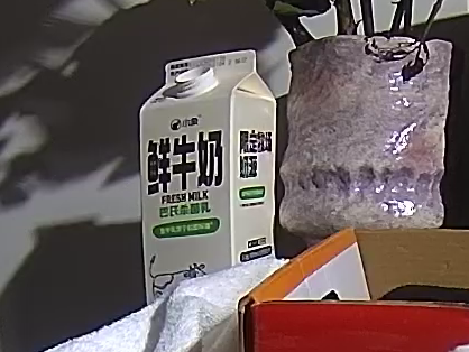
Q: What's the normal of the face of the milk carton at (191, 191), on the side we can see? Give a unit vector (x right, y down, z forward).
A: x=-0.42, y=0.00, z=-0.91
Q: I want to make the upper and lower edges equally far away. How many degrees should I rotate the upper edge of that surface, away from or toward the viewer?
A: Turn it 2° away from the viewer.
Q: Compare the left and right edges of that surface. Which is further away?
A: Left.
